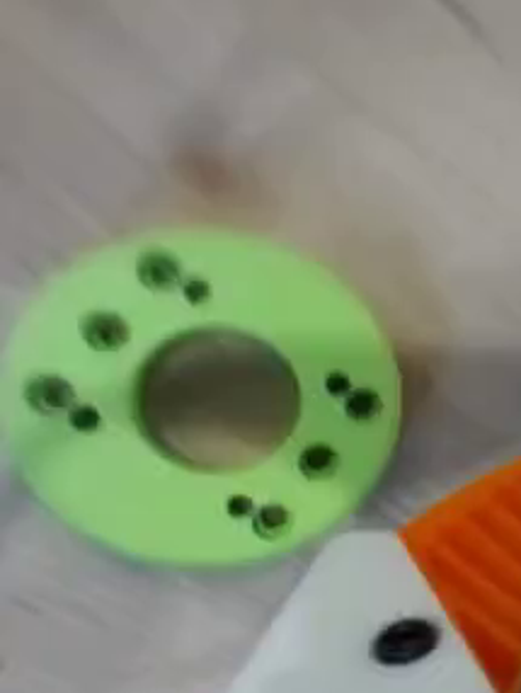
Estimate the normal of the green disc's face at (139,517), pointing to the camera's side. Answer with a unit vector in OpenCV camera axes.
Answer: x=-0.03, y=0.01, z=-1.00
